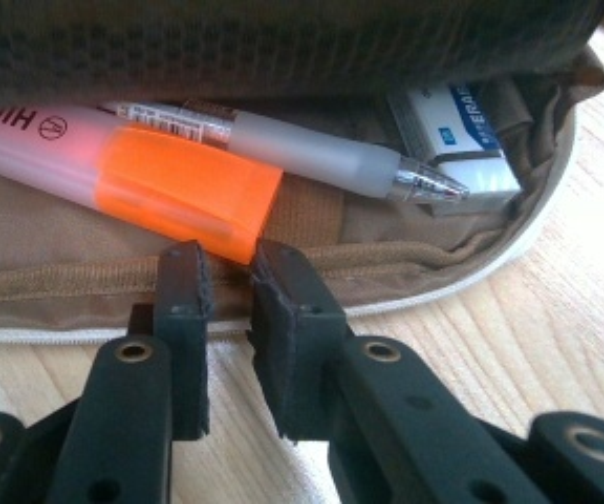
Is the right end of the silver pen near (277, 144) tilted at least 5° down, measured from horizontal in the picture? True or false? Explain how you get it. Ends: right (465, 198); left (104, 96)
Result: True.
